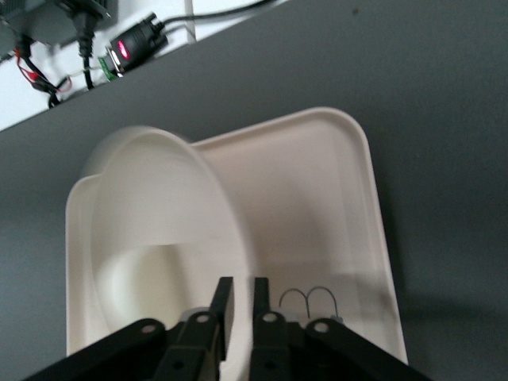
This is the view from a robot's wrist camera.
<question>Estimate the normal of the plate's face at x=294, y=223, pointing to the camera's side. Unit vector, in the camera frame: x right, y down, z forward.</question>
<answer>x=-0.43, y=-0.13, z=-0.90</answer>
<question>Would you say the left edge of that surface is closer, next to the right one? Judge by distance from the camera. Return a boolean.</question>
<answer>False</answer>
